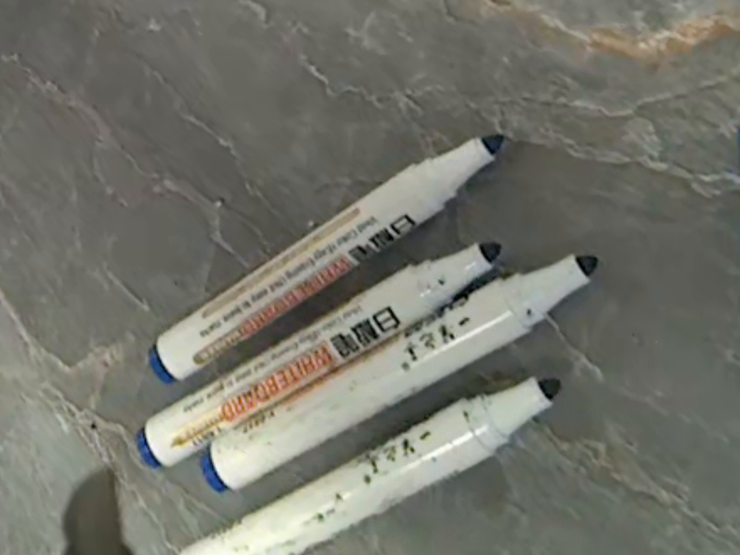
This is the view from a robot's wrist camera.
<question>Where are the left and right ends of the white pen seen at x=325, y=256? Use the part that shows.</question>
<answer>x=154, y=370 and x=503, y=137</answer>
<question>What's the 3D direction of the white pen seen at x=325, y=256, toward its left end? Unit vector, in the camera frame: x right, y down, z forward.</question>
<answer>(-0.80, 0.51, 0.32)</answer>
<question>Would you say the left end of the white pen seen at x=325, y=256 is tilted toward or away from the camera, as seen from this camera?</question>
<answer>away</answer>
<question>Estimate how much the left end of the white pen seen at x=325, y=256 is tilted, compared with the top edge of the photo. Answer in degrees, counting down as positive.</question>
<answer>34</answer>
